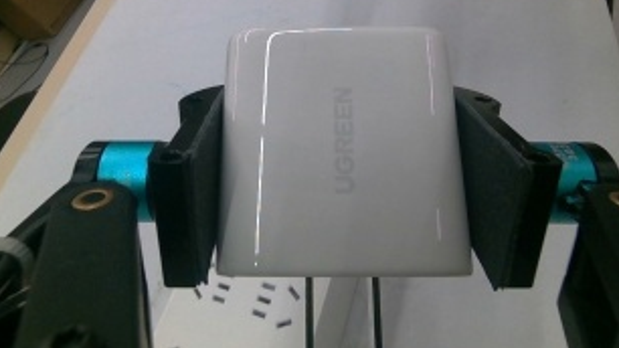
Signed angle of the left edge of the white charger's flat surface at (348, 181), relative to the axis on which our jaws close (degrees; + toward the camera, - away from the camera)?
-2
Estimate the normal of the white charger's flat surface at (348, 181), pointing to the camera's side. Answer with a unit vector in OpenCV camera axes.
(0.00, -0.06, -1.00)
